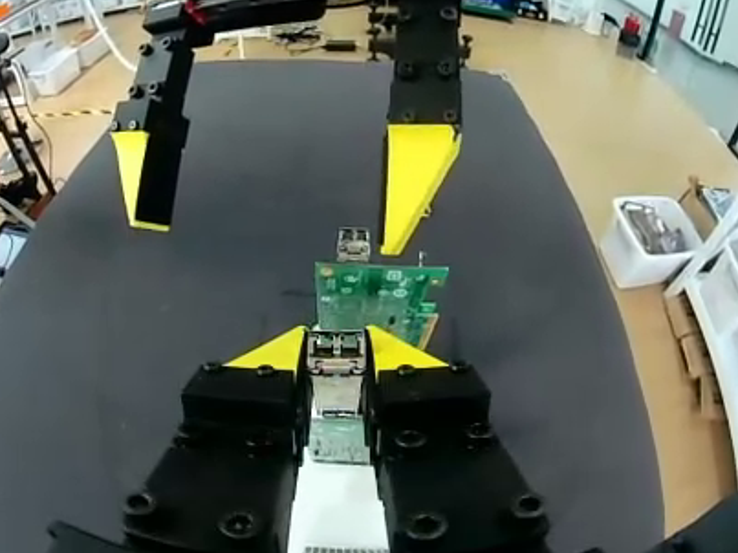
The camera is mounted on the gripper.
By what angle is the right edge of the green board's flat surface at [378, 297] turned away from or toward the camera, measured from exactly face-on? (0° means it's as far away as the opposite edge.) away by 1 degree
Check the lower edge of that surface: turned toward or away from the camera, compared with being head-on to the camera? away
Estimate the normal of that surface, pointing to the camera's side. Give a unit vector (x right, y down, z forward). [-0.01, 0.78, -0.62]
